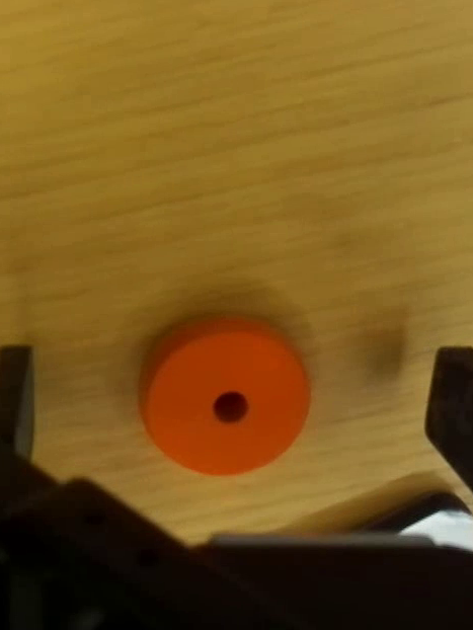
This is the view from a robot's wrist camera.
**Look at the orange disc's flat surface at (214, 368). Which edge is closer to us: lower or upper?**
The upper edge.

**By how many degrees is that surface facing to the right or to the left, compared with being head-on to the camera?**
9 deg to the right.

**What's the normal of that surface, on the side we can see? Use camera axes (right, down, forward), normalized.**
[0.18, 0.37, -0.91]

